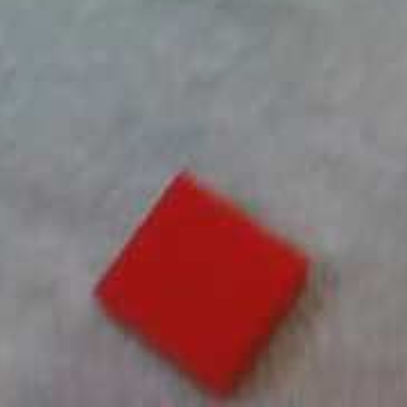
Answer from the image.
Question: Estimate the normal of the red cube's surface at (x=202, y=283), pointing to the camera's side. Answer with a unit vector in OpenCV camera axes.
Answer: [-0.04, -0.24, -0.97]

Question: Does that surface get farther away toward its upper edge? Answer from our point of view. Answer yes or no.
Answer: yes

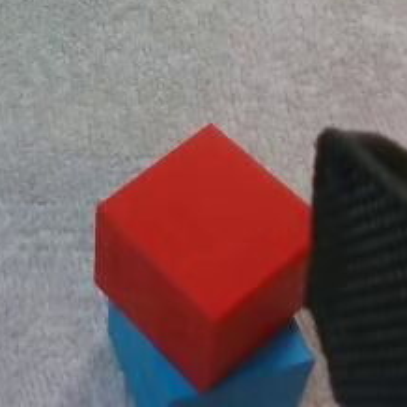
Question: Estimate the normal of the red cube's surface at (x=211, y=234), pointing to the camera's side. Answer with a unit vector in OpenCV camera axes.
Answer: [0.08, -0.54, -0.84]

